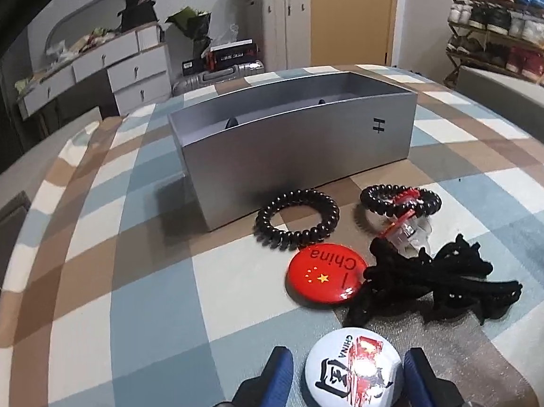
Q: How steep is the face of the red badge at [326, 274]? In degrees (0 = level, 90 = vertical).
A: 2 deg
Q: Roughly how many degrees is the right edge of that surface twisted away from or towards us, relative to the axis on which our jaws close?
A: 0 deg
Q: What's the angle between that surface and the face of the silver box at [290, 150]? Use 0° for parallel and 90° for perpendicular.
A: 88 deg
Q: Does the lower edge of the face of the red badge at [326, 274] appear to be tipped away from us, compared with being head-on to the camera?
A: nope
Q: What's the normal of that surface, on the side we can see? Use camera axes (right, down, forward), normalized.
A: [-0.17, -0.78, -0.61]
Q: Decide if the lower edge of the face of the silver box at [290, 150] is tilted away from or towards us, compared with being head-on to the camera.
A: away from us
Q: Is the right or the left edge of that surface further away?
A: the right edge
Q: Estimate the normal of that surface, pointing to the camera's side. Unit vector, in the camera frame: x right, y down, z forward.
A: [0.41, 0.48, -0.77]
